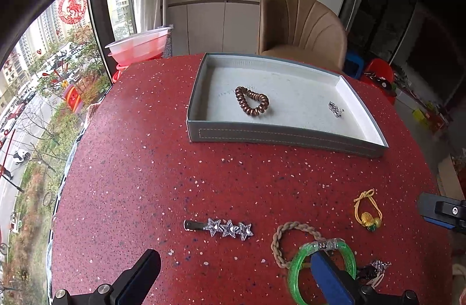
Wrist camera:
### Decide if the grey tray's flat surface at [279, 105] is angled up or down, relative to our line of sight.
up

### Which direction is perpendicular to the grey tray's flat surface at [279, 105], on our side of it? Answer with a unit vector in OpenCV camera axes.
(0.07, -0.61, -0.79)

